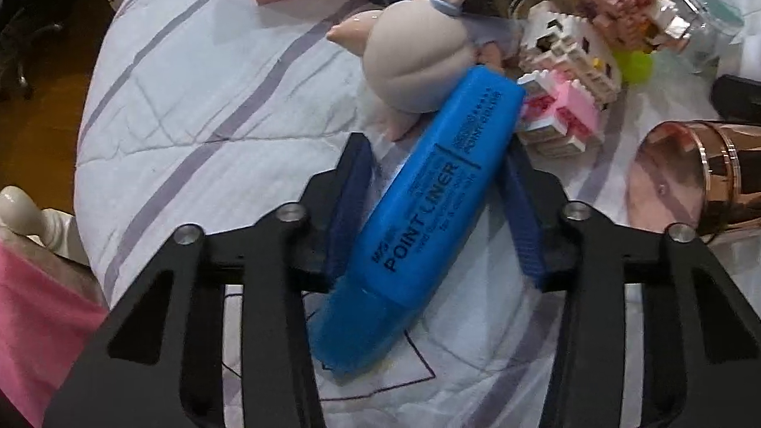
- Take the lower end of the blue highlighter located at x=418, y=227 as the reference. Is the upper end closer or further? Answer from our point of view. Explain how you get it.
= Ends: upper x=497, y=73; lower x=330, y=371
Axis, lower to upper (right, down, forward): x=0.50, y=-0.86, z=0.10
Result: Further
